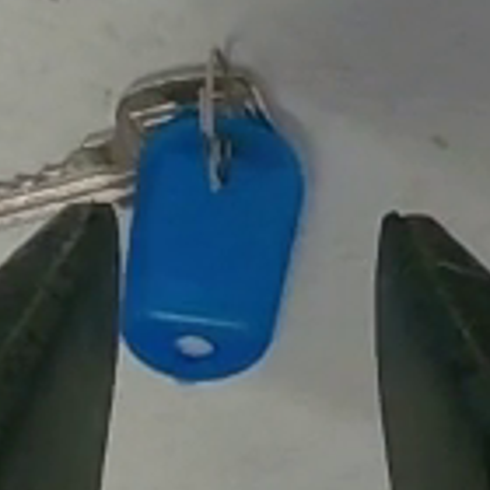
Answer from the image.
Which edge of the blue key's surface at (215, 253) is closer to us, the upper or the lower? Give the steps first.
Normal (right, down, forward): x=-0.05, y=0.62, z=-0.78
Result: Upper

